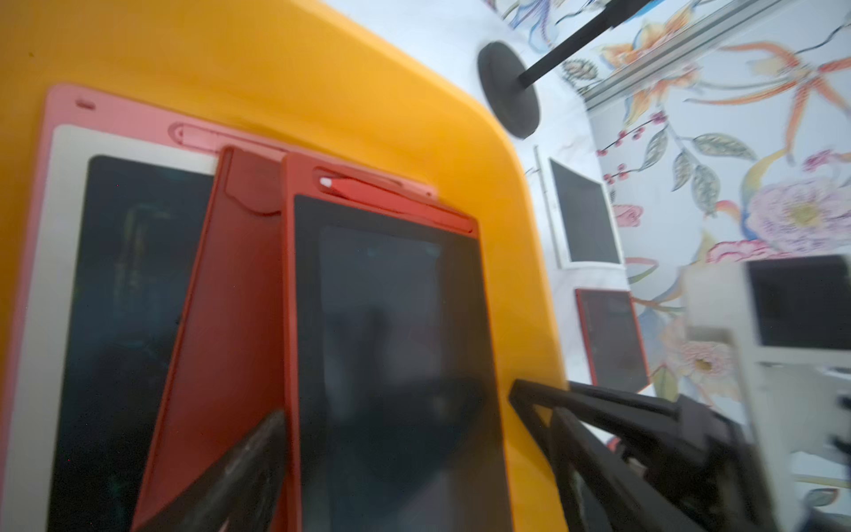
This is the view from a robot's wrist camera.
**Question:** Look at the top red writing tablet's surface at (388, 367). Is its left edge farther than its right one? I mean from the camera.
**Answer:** no

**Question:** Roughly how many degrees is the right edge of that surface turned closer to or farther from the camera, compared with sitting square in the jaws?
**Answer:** farther from the camera by 44 deg

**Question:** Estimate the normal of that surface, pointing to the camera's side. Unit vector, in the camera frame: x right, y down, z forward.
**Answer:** [0.70, -0.22, -0.68]

